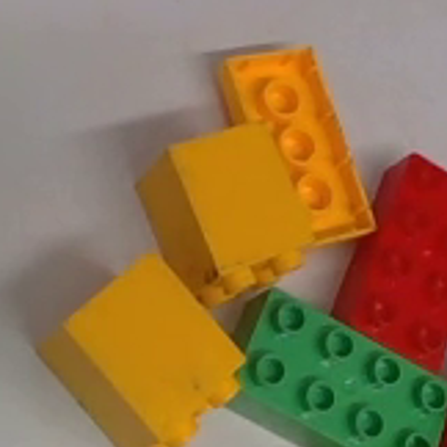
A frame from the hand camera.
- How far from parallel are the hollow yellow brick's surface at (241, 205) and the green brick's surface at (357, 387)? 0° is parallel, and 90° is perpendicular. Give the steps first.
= Normal (right, down, forward): [0.36, -0.31, -0.88]
Other normal: [0.32, -0.27, -0.91]
Result: 3 degrees
